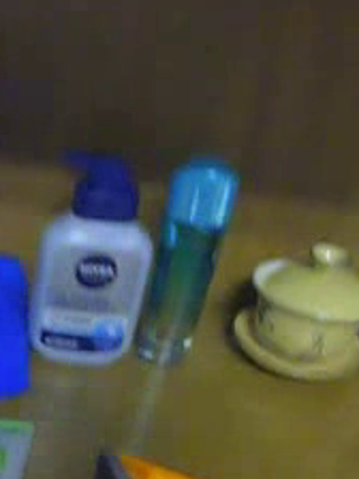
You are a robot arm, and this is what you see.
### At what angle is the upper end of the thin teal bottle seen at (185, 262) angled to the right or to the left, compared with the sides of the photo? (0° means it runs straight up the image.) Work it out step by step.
Ends: upper (209, 158); lower (157, 365)
Result: right by 14°

